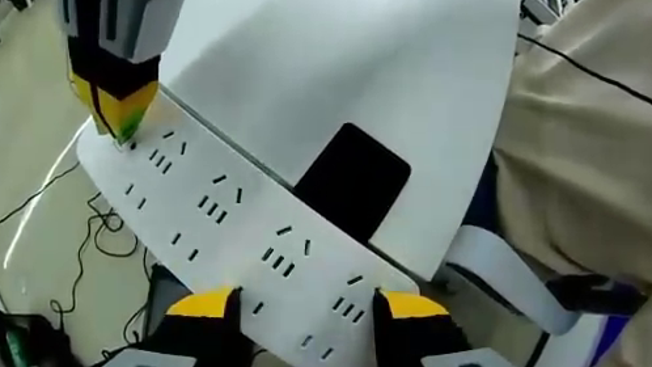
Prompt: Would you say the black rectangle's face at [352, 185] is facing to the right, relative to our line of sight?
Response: yes

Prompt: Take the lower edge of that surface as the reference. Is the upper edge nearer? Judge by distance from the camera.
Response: no

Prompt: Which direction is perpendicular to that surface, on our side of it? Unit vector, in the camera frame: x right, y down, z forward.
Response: [0.12, -0.24, -0.96]

